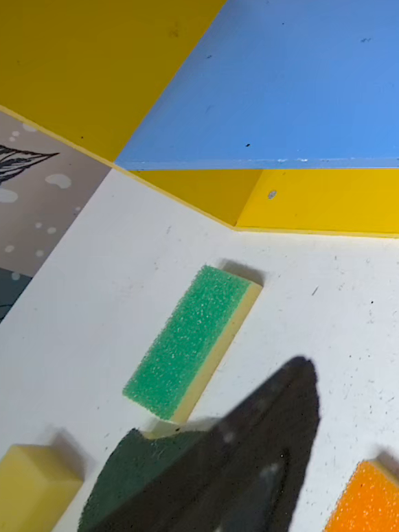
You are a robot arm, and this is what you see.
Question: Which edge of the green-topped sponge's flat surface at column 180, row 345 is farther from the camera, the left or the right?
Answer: left

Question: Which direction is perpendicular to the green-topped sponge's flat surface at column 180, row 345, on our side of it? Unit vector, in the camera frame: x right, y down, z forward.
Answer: (-0.72, -0.36, -0.60)

